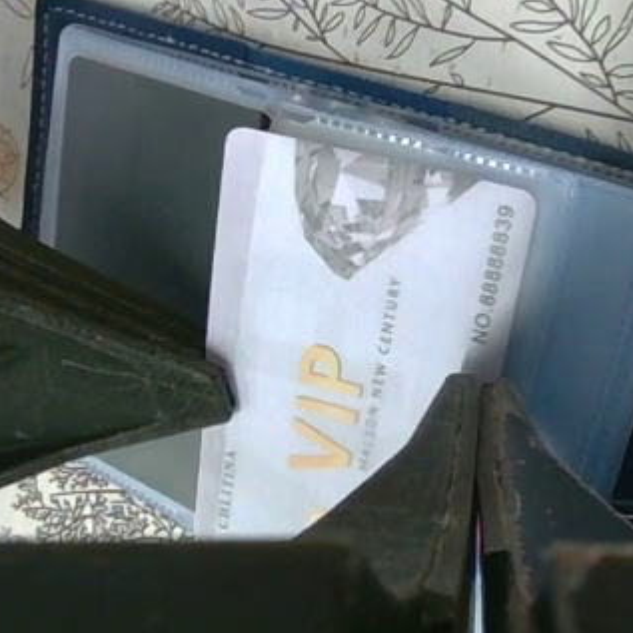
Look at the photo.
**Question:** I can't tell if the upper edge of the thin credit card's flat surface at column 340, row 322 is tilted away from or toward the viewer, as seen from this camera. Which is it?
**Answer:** toward

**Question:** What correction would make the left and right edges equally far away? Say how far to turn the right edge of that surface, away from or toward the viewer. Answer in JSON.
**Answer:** {"turn": "away", "degrees": 23}

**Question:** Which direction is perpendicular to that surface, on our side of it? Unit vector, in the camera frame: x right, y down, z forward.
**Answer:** x=-0.41, y=0.24, z=-0.88

